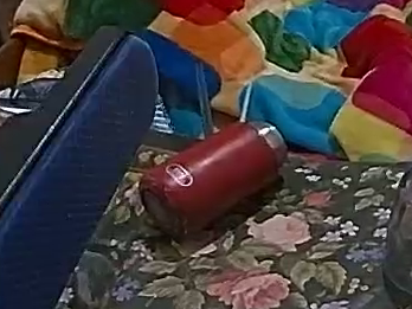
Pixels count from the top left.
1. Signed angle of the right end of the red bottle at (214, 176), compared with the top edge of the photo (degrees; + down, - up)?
-30
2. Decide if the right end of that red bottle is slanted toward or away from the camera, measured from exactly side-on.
Away
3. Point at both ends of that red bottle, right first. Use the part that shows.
(281, 136) and (147, 214)
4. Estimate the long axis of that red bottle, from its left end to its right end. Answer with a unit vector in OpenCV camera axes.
x=0.76, y=-0.45, z=0.48
